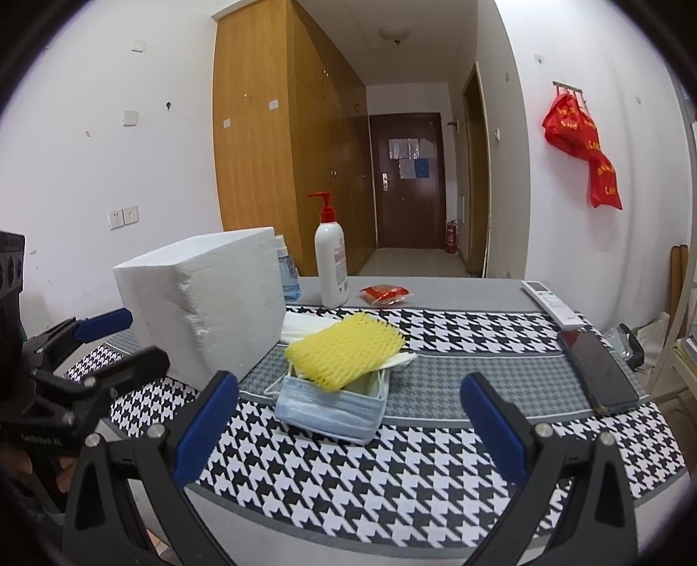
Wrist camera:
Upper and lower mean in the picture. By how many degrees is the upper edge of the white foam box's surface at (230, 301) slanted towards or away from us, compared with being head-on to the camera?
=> 5 deg towards us
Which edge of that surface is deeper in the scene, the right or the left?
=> the right edge
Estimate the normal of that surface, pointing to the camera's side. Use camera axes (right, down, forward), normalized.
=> [0.95, 0.04, -0.32]
